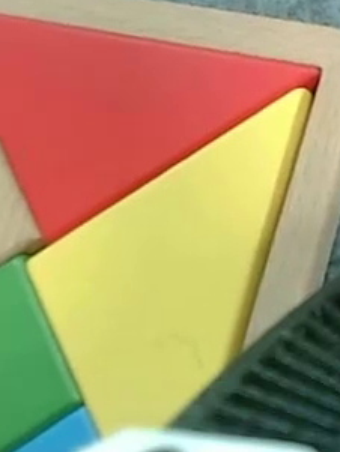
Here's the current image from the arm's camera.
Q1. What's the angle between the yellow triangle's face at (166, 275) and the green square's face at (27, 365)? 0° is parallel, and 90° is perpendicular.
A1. 5°

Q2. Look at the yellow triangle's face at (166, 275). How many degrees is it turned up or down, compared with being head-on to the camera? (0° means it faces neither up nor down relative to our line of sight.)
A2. up by 5°

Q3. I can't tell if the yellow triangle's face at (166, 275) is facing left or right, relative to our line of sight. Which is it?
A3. left

